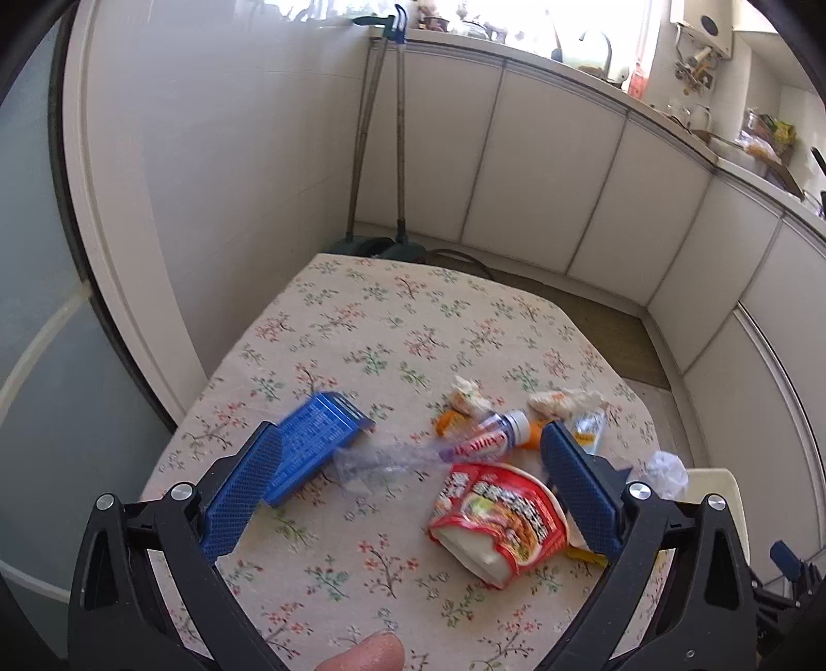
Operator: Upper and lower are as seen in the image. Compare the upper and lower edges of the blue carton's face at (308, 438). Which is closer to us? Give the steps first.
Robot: Normal (right, down, forward): [0.17, -0.70, -0.70]
Result: lower
